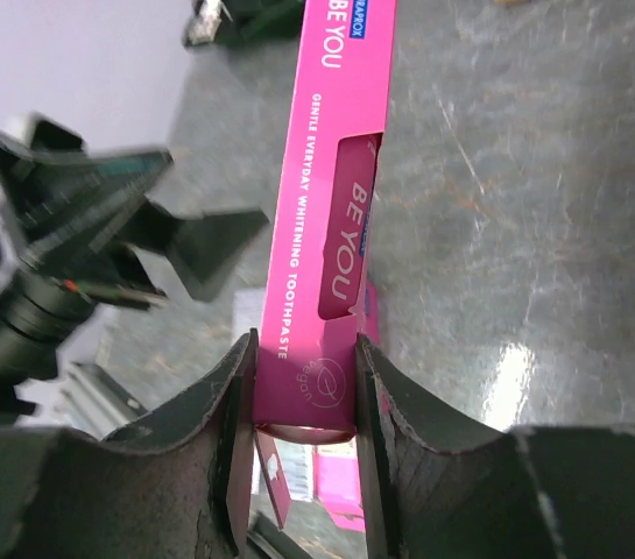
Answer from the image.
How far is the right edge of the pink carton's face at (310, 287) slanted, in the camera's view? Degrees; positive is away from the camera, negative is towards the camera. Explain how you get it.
Normal (right, down, forward): (0.01, -0.25, -0.97)
Result: 0
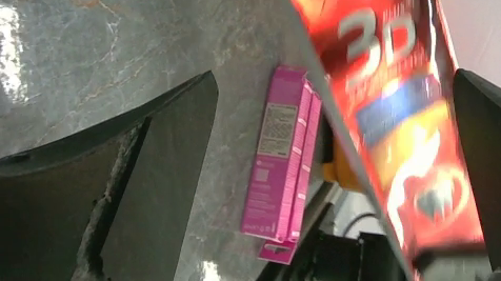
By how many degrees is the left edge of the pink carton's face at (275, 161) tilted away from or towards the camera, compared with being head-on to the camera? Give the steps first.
Normal (right, down, forward): (-0.30, -0.18, -0.94)
Result: 15° away from the camera
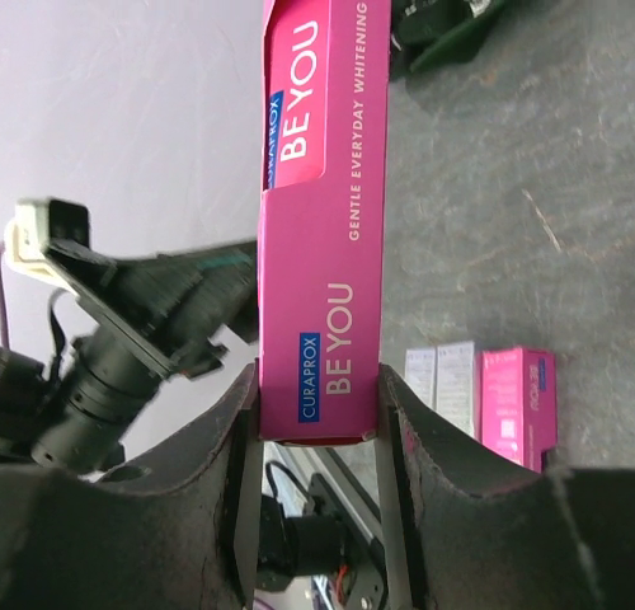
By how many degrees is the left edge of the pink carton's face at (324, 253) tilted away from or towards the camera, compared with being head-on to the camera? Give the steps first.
Normal (right, down, forward): (0.11, -0.01, -0.99)
Result: 7° towards the camera
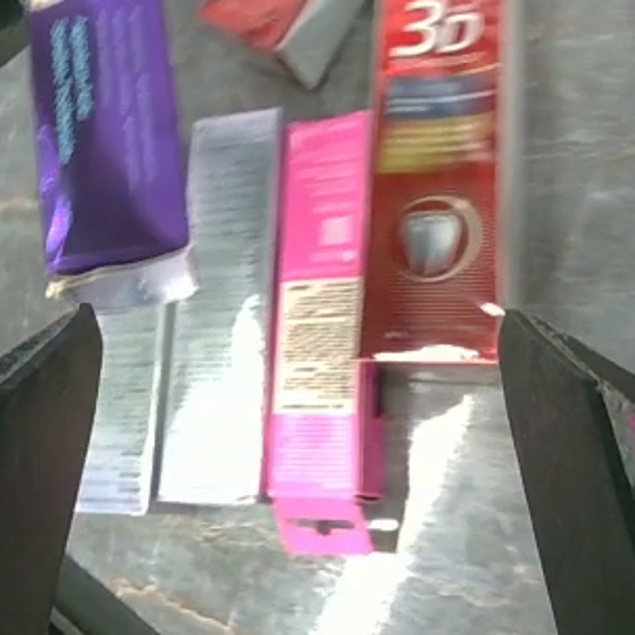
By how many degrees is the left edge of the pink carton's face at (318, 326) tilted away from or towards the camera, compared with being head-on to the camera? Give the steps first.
Normal (right, down, forward): (-0.40, -0.22, -0.89)
Result: 24° away from the camera
